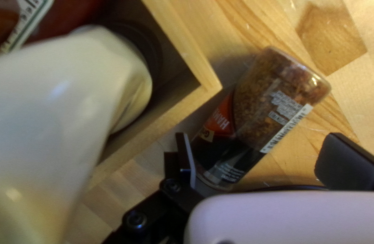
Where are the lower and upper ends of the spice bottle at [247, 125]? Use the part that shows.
[198, 177] and [304, 64]
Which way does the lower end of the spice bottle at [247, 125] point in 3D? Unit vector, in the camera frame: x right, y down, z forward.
[-0.57, 0.74, 0.34]
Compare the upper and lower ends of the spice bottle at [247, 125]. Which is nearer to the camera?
Upper
